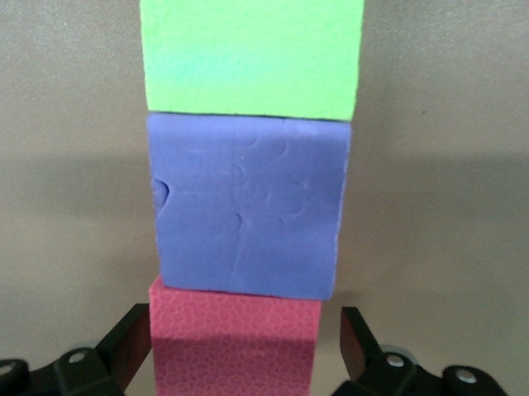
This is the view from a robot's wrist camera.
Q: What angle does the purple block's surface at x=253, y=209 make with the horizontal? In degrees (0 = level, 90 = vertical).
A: 1 degree
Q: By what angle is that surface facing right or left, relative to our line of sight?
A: 6 degrees left
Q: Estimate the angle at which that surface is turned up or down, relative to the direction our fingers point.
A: 14 degrees down
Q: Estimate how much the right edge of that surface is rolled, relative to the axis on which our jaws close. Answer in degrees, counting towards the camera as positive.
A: 3
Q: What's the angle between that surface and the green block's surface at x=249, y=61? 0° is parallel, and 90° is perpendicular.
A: 1 degree
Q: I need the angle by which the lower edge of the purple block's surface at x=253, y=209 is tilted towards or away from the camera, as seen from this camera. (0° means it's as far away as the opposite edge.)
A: 20 degrees away
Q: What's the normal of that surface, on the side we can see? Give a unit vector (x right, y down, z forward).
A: (-0.06, 0.31, -0.95)
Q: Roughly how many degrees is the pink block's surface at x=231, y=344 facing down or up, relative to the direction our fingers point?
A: 11 degrees down
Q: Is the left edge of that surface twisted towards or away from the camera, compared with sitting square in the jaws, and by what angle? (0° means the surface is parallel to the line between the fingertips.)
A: 3 degrees away
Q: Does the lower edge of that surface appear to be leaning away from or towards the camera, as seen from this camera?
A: away
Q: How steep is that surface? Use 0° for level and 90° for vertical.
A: 2 degrees
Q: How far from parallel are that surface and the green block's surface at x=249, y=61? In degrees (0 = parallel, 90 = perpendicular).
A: 2 degrees
